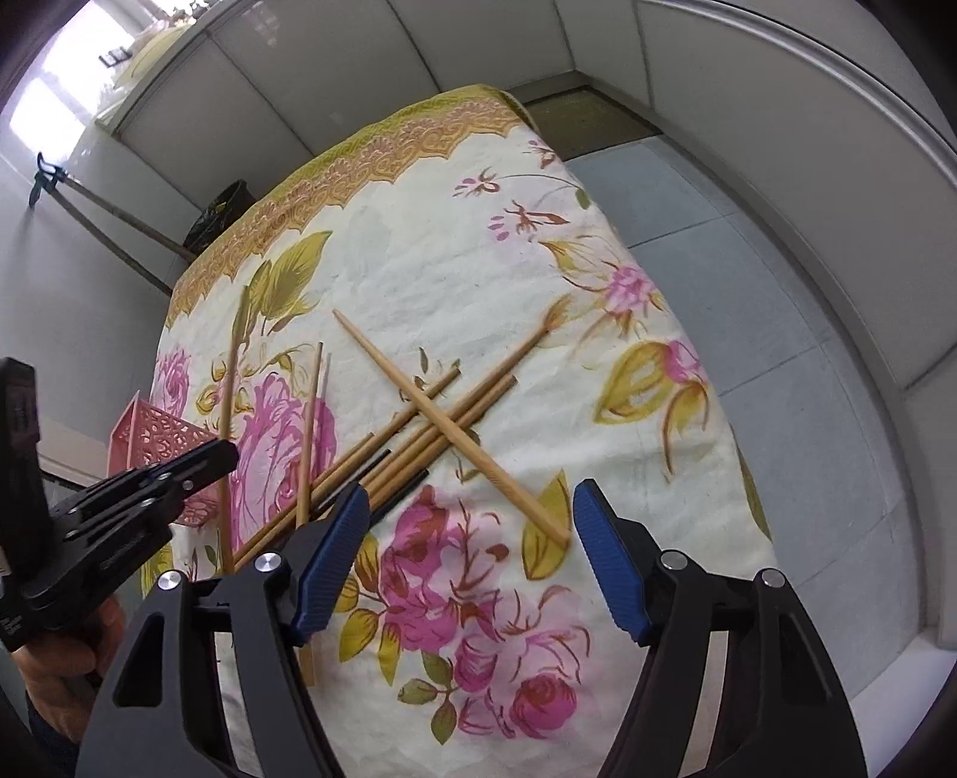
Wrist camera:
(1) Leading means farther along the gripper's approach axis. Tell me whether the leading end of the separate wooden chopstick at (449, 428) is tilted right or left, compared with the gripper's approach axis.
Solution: left
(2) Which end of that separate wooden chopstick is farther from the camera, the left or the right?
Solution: the left end
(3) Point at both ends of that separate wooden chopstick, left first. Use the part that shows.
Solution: (333, 309) and (569, 543)
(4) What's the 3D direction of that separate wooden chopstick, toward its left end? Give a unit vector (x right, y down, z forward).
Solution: x=-0.65, y=-0.55, z=0.52
